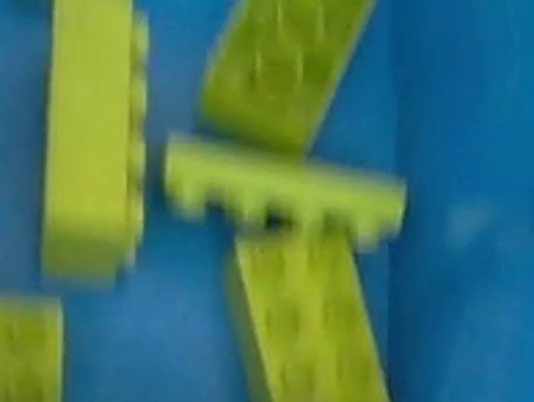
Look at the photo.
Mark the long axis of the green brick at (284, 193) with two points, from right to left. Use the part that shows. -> (402, 215) and (163, 170)
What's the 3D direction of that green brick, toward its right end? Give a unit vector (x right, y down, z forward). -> (0.98, 0.16, 0.14)
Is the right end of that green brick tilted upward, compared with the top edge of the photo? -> Nope.
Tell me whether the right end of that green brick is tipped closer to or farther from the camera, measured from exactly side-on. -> Farther from the camera.
